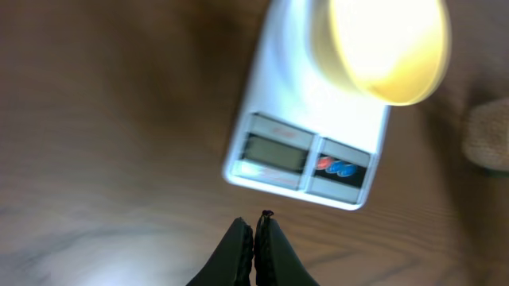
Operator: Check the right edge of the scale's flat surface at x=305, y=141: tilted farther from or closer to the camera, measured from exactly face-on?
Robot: Farther from the camera.
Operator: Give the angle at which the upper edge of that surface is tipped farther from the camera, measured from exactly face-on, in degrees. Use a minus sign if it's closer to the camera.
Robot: -6
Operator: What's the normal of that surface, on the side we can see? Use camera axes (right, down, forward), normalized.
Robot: x=0.35, y=0.10, z=-0.93
